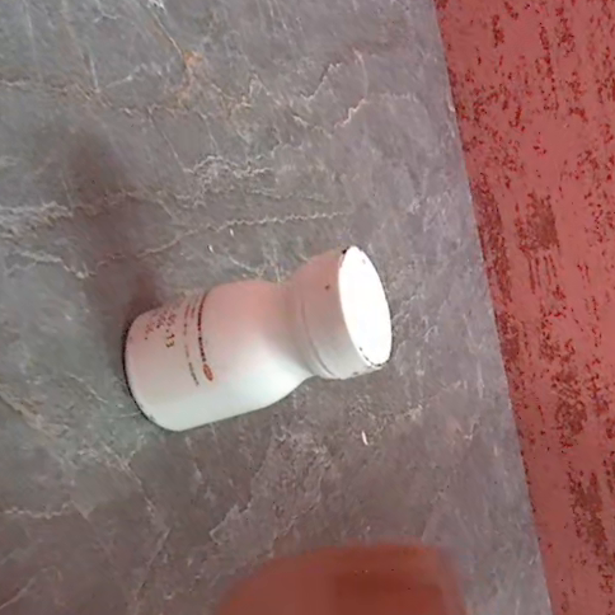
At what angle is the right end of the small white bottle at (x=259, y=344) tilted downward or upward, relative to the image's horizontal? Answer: 21° upward
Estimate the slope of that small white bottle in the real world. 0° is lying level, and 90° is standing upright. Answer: 86°
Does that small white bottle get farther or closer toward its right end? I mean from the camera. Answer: closer
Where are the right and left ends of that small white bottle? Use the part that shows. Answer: (x=385, y=296) and (x=132, y=392)
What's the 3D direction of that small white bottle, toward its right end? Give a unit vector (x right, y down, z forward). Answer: x=0.87, y=-0.31, z=-0.39
